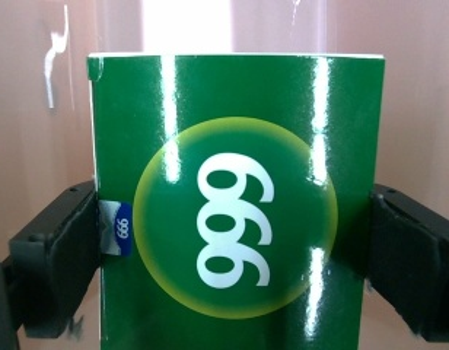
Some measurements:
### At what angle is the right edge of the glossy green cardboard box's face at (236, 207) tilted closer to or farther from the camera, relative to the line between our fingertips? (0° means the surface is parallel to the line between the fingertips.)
closer by 2 degrees

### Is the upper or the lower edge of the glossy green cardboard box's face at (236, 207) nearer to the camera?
upper

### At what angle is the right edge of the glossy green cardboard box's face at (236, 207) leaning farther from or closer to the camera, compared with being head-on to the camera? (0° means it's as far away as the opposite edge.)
farther by 5 degrees

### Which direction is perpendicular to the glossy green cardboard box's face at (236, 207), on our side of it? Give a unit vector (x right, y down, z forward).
[0.05, 0.14, -0.99]

